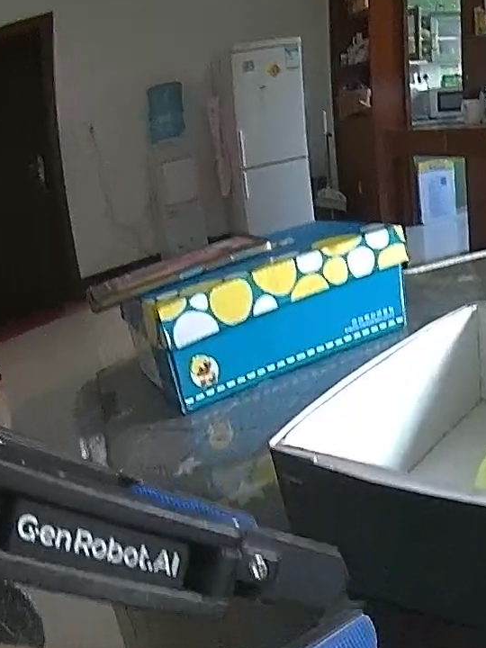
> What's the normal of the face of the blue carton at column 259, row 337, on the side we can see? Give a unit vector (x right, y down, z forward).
(0.37, 0.26, -0.89)
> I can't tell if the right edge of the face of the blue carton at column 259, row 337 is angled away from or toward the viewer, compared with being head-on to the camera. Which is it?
Away from the viewer
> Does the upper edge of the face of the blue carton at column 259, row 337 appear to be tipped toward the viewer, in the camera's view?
Yep
